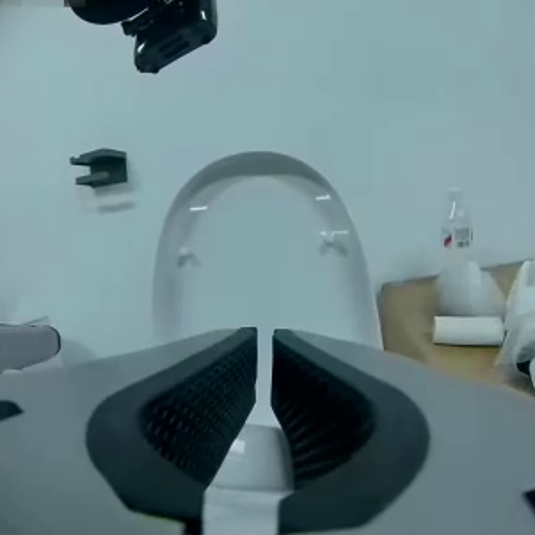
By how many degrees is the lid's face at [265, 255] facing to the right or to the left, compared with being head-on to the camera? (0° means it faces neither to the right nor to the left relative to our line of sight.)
10° to the left

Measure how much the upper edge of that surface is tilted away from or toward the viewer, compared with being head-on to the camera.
1° toward the viewer

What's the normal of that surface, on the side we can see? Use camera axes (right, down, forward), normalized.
(-0.16, 0.07, -0.98)

